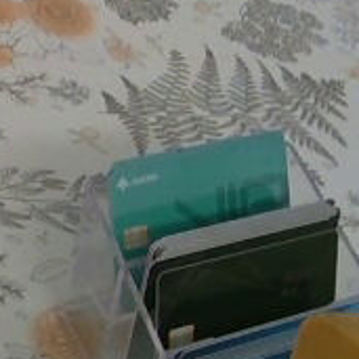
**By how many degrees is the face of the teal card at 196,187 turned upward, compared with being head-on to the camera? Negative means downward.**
-3

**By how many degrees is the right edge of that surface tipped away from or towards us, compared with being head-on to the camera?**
39 deg away

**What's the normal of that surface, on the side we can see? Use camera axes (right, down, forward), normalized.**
(0.62, 0.03, -0.79)

